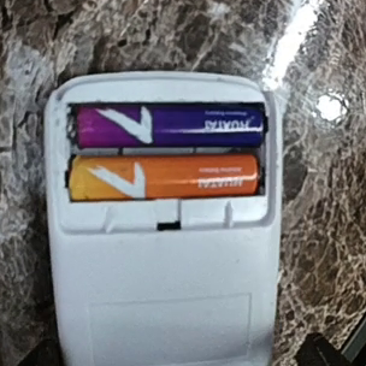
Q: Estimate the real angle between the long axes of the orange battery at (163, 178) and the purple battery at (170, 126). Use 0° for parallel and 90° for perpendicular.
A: 1°
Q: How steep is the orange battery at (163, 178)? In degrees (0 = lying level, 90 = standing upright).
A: 0°
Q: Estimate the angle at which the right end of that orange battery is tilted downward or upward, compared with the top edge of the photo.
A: 2° up
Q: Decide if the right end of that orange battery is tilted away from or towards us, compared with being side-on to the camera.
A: away
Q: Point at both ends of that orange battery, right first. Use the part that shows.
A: (258, 173) and (69, 181)
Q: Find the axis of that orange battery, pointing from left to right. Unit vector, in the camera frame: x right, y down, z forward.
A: x=0.98, y=-0.05, z=0.20
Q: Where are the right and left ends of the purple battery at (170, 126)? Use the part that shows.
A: (264, 124) and (76, 128)
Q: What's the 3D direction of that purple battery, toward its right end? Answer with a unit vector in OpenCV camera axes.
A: x=0.98, y=-0.05, z=0.20
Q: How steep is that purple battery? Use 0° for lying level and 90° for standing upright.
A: 0°
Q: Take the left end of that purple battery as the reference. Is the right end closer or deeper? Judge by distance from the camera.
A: deeper
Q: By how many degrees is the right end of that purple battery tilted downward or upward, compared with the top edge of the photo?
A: 1° up
